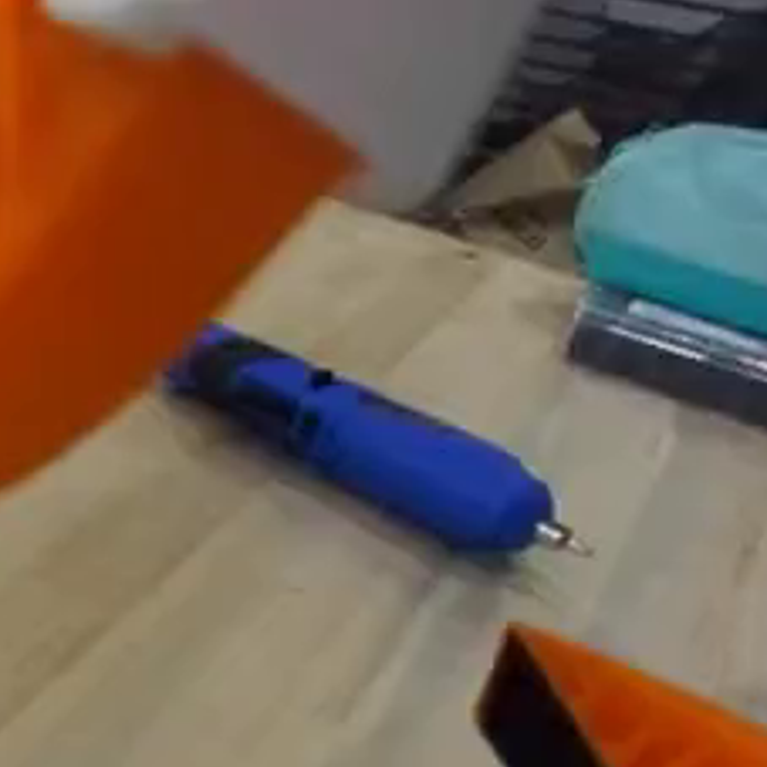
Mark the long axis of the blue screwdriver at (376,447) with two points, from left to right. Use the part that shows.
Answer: (181,349) and (588,553)
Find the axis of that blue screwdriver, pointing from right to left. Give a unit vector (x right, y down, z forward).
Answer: x=-0.83, y=-0.43, z=0.35
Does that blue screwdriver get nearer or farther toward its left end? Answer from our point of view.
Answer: Farther
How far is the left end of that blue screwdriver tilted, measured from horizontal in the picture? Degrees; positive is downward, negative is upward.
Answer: -27
